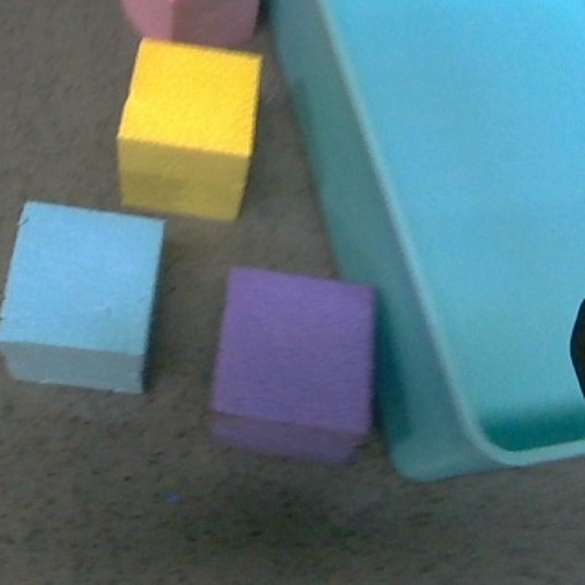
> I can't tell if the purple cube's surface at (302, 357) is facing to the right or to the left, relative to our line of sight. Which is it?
To the right
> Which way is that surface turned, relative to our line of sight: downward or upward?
Upward
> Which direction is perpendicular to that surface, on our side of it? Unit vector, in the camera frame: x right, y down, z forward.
[0.13, -0.37, -0.92]
